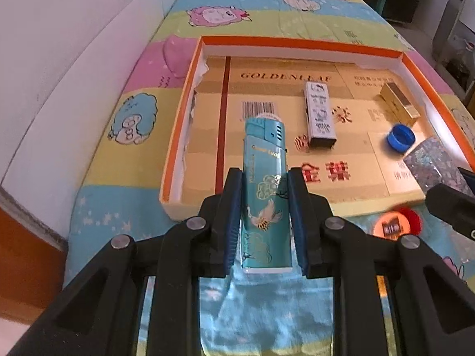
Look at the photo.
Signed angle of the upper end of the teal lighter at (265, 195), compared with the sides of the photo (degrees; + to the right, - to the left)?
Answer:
-1
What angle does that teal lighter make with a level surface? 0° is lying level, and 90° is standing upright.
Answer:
13°
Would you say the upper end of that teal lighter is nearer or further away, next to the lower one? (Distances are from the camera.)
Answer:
further away
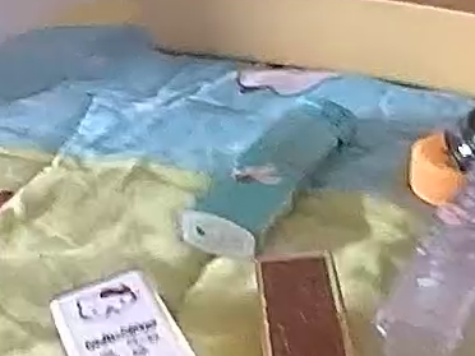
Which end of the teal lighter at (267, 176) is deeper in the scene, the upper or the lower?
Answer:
the upper end
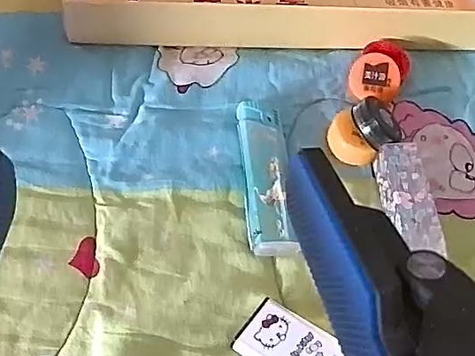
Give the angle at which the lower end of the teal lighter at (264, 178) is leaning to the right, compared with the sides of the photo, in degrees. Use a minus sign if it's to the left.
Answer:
5
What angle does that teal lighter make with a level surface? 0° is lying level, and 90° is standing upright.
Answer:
0°
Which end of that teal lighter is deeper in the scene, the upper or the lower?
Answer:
the upper end
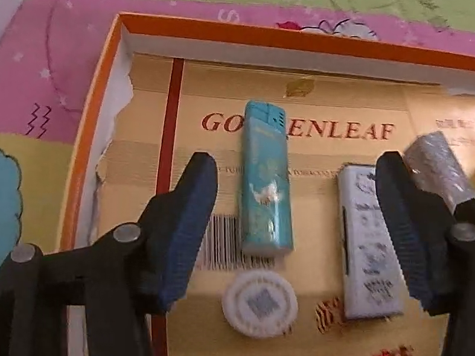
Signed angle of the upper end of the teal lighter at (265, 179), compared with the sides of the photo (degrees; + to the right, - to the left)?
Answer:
-2
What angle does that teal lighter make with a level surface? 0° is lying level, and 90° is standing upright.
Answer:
3°
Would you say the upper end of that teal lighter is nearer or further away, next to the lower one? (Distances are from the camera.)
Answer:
further away
